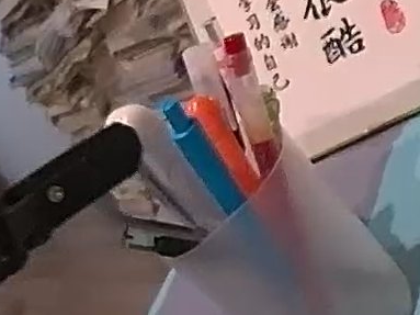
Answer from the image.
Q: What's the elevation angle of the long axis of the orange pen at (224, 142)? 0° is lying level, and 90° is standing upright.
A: 80°
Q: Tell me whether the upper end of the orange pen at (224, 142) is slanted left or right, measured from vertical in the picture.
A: left
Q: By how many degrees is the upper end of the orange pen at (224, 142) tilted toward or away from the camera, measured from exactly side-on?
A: toward by 26°
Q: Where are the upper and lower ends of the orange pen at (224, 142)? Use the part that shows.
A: (194, 92) and (255, 192)
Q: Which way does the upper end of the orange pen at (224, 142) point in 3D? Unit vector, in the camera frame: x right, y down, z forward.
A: x=-0.52, y=-0.74, z=-0.44
